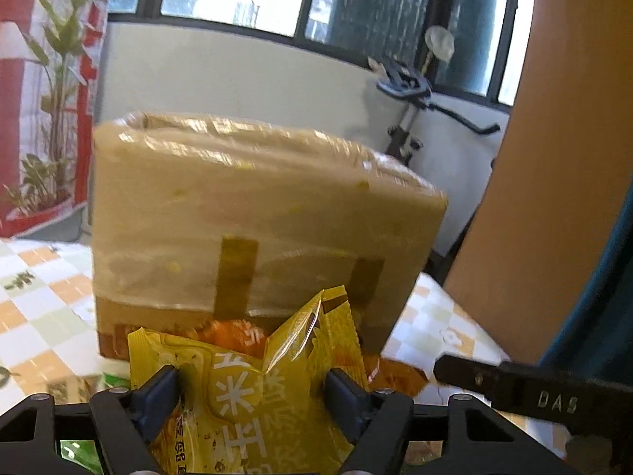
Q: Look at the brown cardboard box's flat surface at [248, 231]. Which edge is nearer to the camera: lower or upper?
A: upper
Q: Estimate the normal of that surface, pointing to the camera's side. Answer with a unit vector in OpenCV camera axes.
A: (0.25, 0.42, -0.87)
